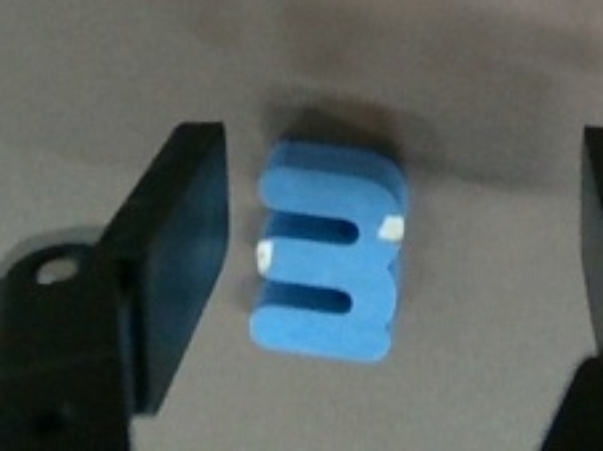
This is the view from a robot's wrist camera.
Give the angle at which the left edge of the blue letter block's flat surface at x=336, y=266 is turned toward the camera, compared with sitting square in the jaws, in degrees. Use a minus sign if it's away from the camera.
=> -1
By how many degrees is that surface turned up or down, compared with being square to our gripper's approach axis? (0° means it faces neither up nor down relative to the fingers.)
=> 8 degrees down.
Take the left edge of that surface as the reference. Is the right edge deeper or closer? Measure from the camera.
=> Closer.
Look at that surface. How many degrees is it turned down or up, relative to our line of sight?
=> 37 degrees down.
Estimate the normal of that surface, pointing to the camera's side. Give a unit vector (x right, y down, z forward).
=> x=-0.16, y=0.56, z=-0.81
